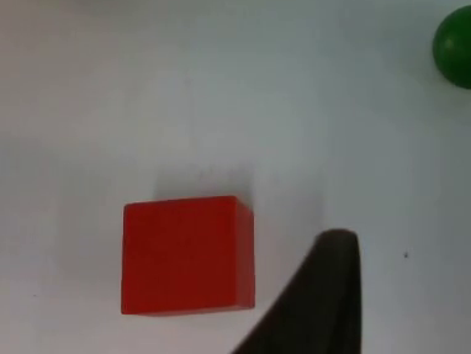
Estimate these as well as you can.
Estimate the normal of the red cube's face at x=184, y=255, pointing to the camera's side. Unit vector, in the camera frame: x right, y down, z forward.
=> x=-0.18, y=-0.21, z=-0.96
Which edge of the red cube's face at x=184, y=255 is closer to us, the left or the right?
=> right
